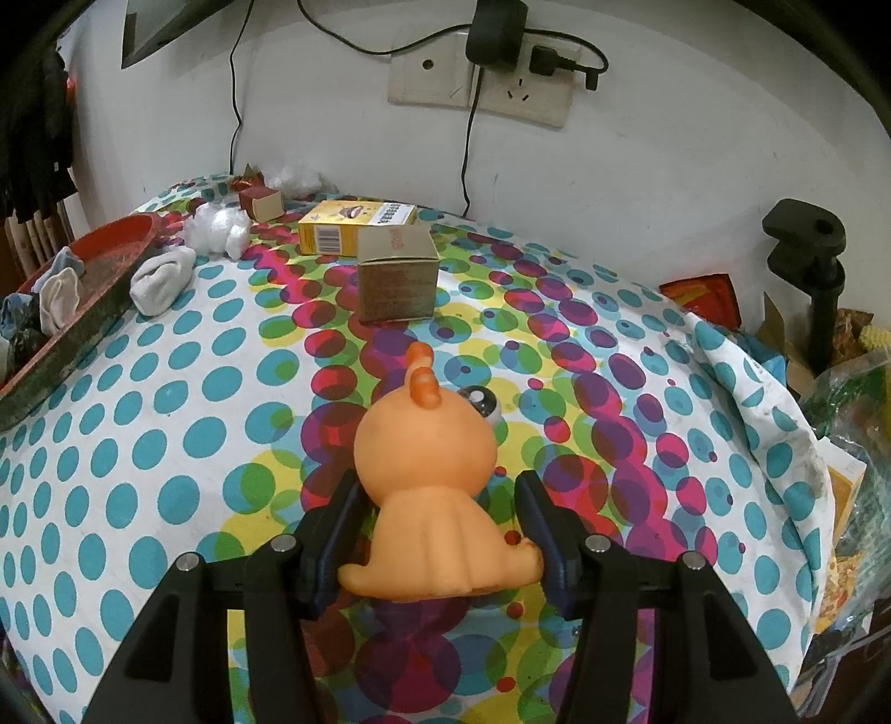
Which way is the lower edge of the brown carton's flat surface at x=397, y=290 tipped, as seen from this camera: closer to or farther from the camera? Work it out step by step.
Normal (right, down, forward): x=0.20, y=0.74, z=-0.64
Result: farther

